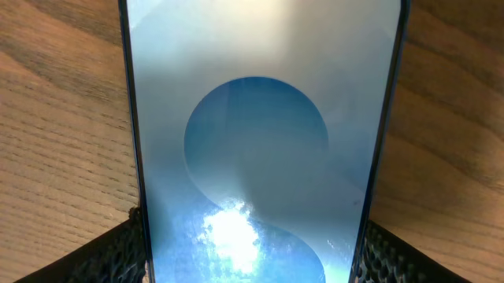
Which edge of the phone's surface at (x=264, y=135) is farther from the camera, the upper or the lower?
Lower
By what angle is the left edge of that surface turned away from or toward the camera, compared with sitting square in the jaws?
0°
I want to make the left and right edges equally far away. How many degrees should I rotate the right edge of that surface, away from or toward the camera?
Turn it 2° toward the camera
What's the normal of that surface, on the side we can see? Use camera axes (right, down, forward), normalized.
(-0.01, 0.26, -0.96)
